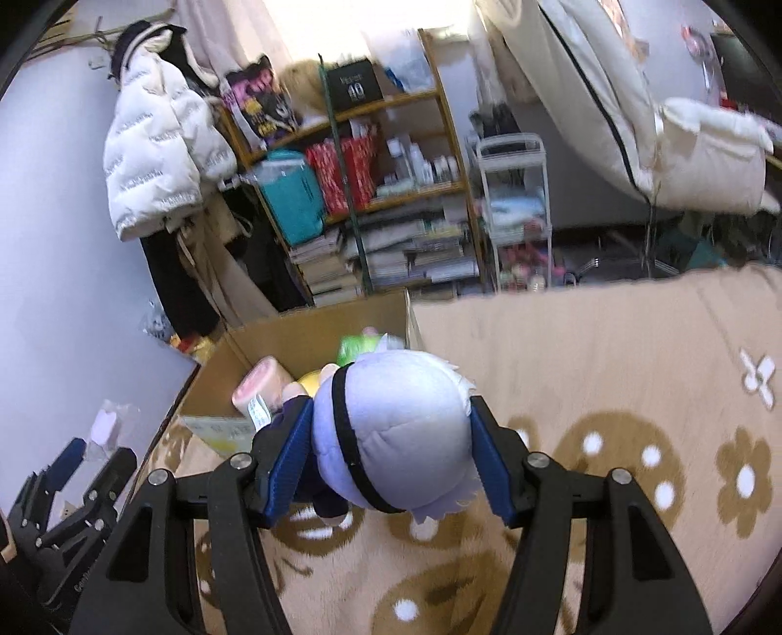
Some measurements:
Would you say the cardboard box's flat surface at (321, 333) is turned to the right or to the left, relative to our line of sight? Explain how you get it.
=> Normal (right, down, forward): [-0.08, 0.53, -0.84]
Result: Left
